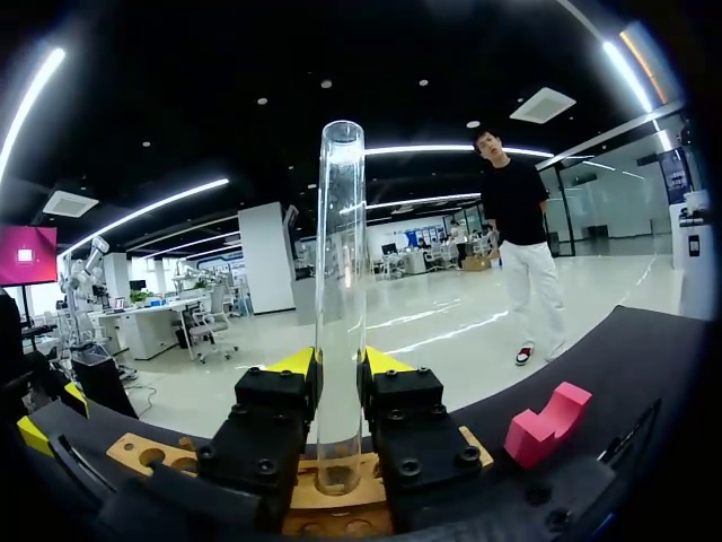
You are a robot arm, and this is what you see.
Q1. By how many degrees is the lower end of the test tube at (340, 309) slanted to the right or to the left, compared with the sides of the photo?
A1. 1 degree left

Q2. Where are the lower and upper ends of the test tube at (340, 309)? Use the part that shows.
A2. (339, 494) and (344, 121)

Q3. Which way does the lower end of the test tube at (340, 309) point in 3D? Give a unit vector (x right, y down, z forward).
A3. x=-0.01, y=1.00, z=-0.06

